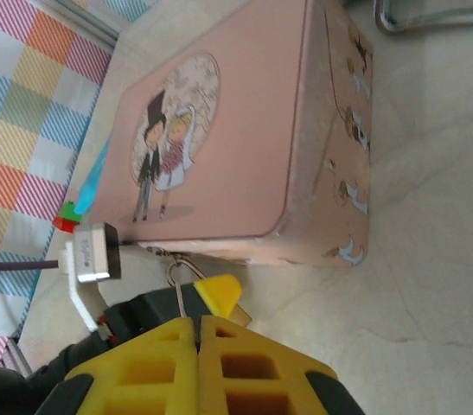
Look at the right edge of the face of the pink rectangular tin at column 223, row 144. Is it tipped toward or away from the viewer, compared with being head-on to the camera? Toward
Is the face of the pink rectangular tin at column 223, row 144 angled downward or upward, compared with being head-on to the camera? Up
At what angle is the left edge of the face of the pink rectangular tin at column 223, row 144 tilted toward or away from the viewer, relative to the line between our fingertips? Away by 49 degrees
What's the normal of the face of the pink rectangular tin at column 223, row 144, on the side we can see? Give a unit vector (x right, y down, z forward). x=-0.68, y=-0.29, z=-0.67
